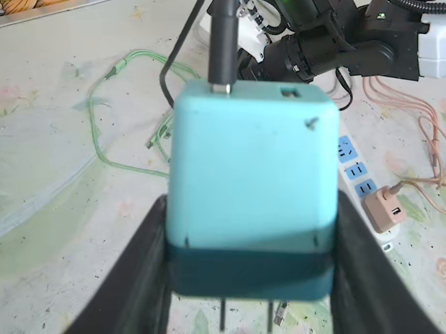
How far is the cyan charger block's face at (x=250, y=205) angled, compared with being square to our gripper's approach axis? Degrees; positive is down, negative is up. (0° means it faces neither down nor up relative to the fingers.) -26
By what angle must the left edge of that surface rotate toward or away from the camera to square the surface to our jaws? Turn it 1° toward the camera.
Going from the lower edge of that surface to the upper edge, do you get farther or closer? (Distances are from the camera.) Closer.
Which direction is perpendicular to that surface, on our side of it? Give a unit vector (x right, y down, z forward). [-0.09, 0.37, -0.92]
